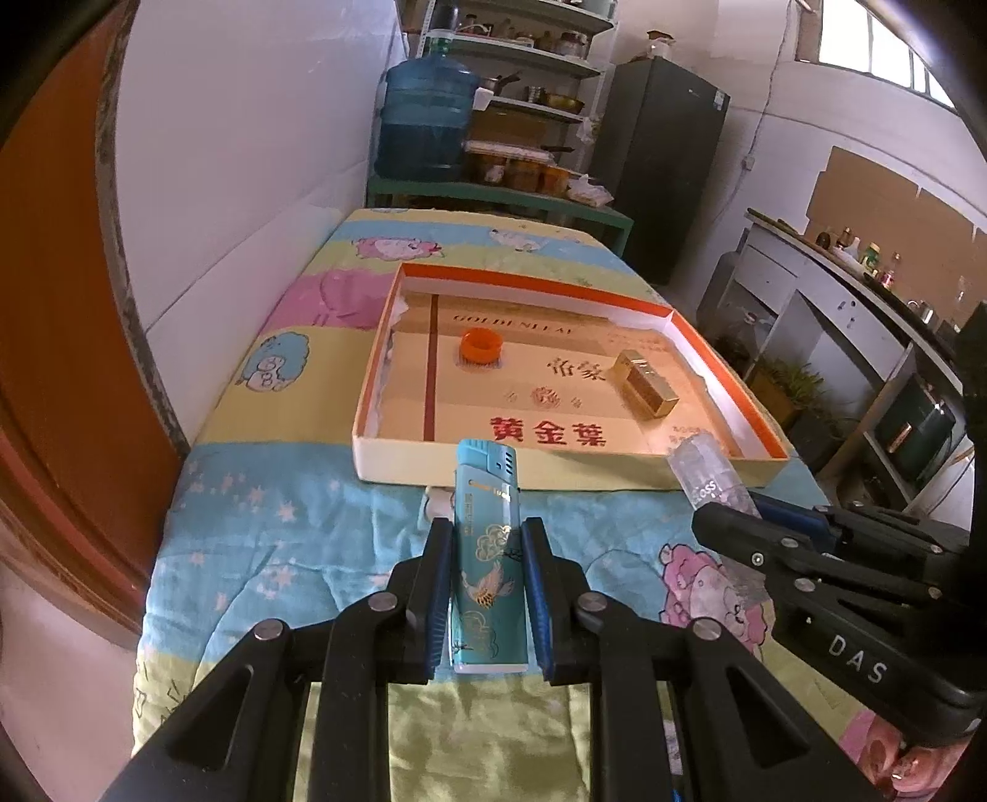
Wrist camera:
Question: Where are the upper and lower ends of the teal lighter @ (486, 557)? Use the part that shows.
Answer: (486, 439) and (486, 673)

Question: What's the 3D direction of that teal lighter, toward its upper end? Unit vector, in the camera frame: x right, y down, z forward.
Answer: (-0.01, -0.77, 0.64)

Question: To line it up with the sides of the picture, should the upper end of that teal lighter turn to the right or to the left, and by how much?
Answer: 0 degrees

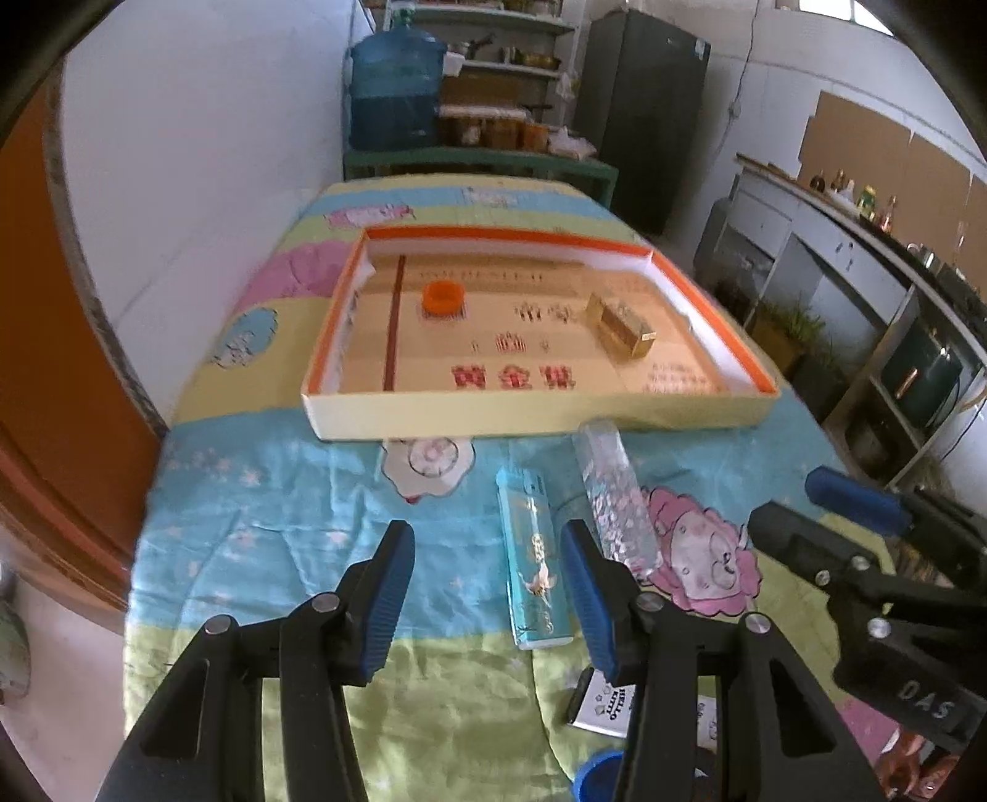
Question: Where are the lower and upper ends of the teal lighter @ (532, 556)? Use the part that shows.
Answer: (544, 647) and (519, 464)

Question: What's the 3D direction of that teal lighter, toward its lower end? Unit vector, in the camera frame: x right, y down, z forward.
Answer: (0.08, 0.69, -0.72)

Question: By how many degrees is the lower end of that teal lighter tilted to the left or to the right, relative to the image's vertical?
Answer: 8 degrees right

